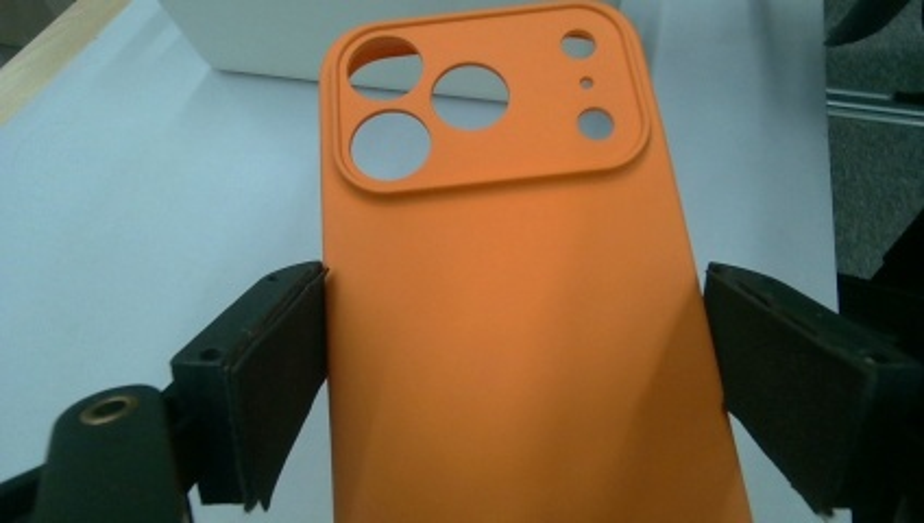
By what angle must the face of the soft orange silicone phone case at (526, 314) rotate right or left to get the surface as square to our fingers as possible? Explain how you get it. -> Normal (right, down, forward): x=-0.02, y=-0.24, z=-0.97
Fingers: x=0.00, y=-0.30, z=0.95
Result: Turn it right by 1°.
